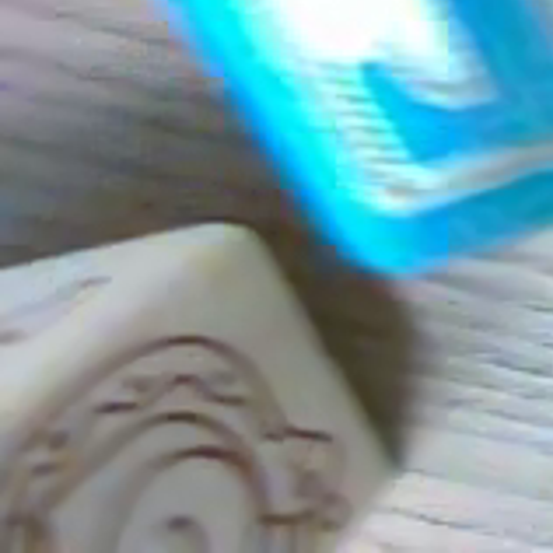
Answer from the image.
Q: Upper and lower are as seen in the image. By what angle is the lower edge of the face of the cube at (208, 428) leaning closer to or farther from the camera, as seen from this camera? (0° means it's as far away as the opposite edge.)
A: 6° closer
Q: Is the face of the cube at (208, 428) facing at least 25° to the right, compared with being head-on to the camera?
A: Yes
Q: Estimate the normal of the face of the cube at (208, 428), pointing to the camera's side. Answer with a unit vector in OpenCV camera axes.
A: (0.70, -0.12, -0.70)
